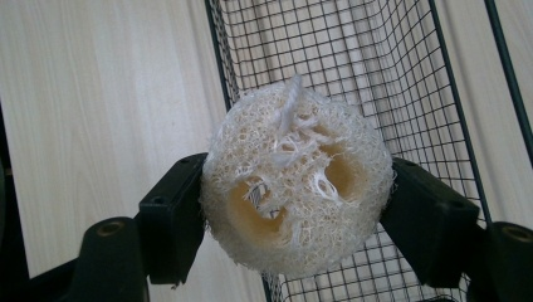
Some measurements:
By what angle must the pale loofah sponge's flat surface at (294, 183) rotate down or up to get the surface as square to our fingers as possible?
Turn it down by 9 degrees.
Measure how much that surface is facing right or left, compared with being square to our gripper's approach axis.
Left by 1 degree.
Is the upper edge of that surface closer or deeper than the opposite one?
Closer.
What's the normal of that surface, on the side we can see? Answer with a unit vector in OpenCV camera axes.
x=0.00, y=0.15, z=-0.99
